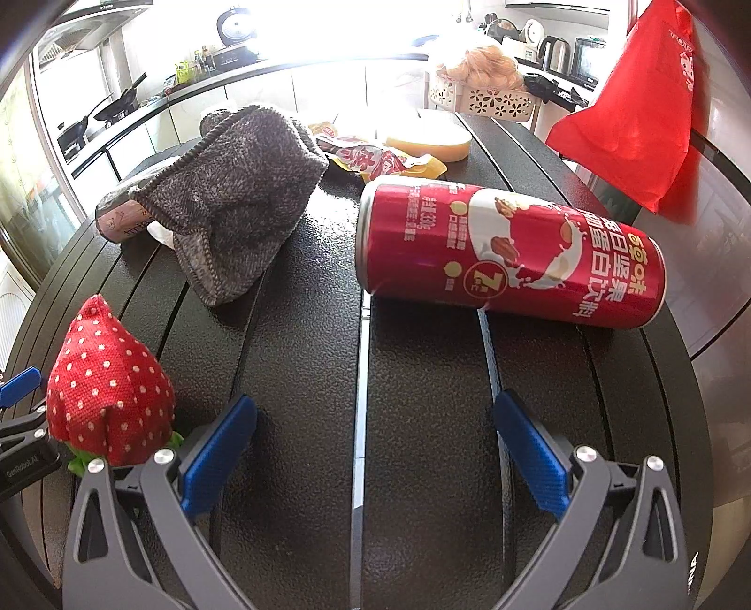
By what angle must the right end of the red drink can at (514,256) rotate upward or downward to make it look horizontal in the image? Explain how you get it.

Ends: right (663,304); left (357,227)
Result: turn it upward by 14 degrees

